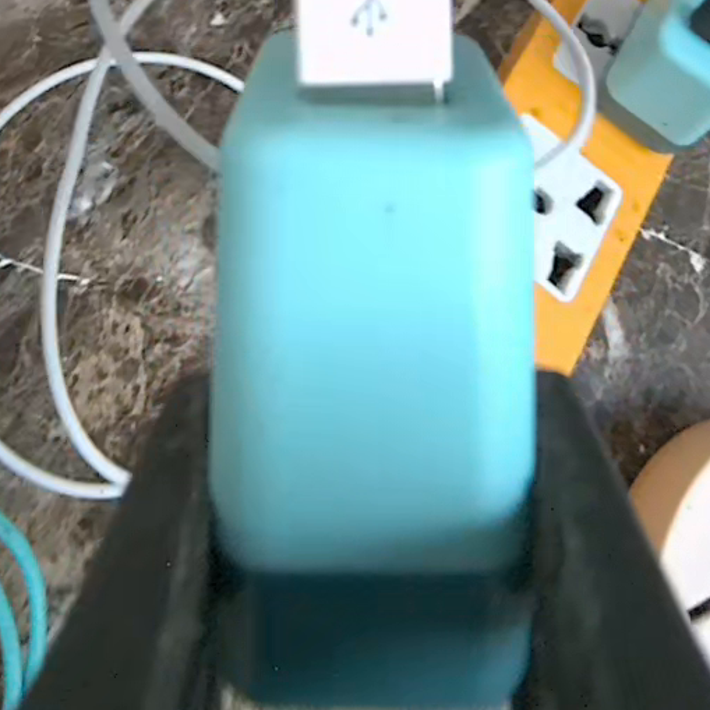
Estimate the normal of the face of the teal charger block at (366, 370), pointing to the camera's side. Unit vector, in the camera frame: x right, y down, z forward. x=0.02, y=0.45, z=-0.89
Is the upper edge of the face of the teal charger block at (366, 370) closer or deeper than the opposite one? closer
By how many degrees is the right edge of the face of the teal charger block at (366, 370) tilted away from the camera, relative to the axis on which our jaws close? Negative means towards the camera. 1
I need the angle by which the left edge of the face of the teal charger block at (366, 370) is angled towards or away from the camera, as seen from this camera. towards by 2°
